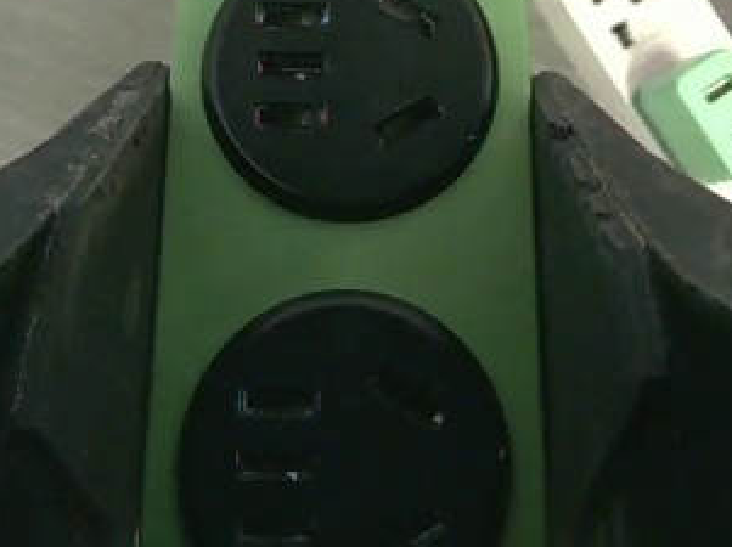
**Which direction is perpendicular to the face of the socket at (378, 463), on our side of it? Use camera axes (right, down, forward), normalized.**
x=-0.07, y=-0.36, z=-0.93

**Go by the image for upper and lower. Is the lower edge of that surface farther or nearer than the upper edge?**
nearer

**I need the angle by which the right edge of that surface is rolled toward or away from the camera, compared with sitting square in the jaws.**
toward the camera by 4 degrees

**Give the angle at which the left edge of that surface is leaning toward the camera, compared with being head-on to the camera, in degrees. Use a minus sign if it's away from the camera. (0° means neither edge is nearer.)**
-3

